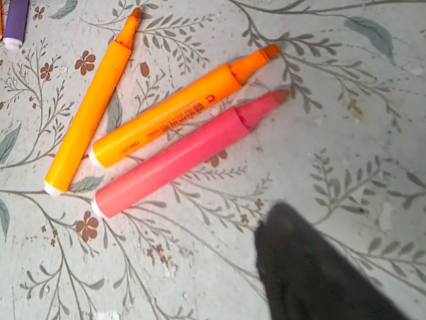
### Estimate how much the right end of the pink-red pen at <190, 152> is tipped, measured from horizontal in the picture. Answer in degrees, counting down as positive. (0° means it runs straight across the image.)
-32

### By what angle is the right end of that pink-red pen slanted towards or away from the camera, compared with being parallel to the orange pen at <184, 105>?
0 degrees

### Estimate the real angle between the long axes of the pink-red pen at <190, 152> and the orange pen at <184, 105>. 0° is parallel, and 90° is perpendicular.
2 degrees

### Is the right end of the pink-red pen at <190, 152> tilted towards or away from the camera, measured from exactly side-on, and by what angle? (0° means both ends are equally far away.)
Towards the camera by 17 degrees

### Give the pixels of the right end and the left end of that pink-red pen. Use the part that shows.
<287, 91> and <93, 212>

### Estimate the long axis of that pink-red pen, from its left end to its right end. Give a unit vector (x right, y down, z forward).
[0.84, -0.49, -0.24]

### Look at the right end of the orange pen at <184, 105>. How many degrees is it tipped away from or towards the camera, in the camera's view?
Towards the camera by 15 degrees

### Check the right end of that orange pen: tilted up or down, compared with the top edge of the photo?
Up

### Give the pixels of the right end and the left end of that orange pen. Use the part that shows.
<278, 48> and <92, 160>

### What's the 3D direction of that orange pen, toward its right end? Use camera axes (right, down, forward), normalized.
[0.86, -0.46, -0.24]

